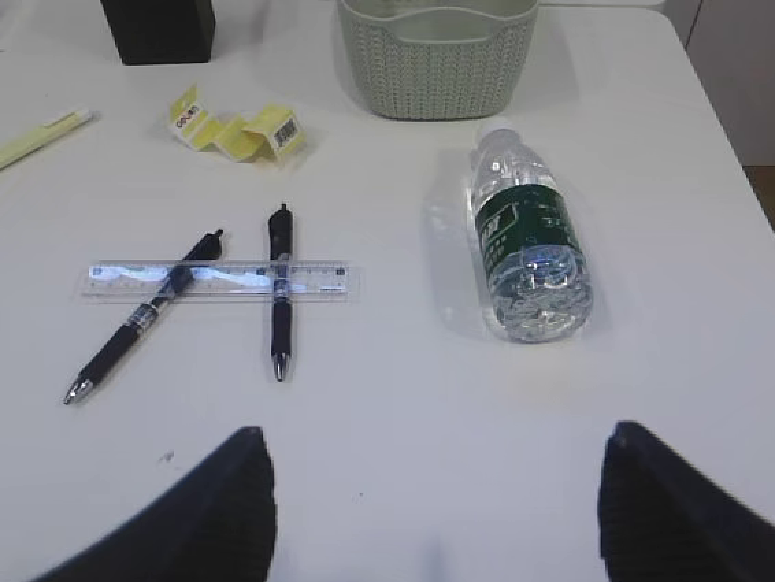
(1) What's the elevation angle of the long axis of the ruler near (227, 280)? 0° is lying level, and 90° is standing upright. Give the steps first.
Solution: Ends: right (358, 280); left (79, 280)
Axis, left to right (right, down, forward): x=0.99, y=0.00, z=-0.11
Up: x=-0.02, y=-0.65, z=-0.76
Result: 4°
